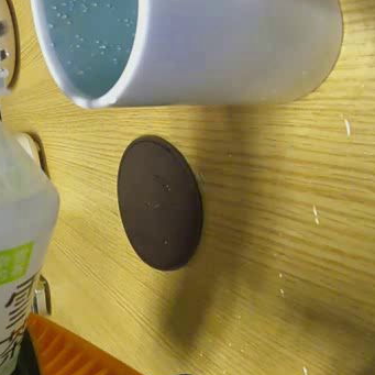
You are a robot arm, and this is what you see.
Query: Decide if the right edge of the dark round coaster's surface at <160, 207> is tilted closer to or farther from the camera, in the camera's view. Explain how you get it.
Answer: Normal (right, down, forward): [-0.72, 0.16, -0.68]
Result: closer
